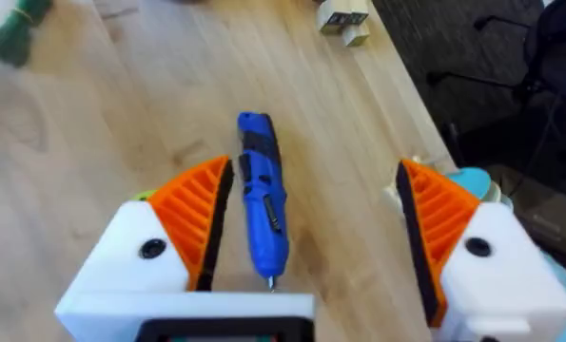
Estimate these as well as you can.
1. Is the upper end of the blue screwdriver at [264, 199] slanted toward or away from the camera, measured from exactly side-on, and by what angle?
Away by 11 degrees.
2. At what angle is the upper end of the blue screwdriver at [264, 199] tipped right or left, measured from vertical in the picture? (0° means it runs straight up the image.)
Left by 6 degrees.
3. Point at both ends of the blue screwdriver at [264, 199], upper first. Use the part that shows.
[255, 111] and [273, 290]
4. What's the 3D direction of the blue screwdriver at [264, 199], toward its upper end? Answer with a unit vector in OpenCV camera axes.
(-0.11, -0.96, 0.25)
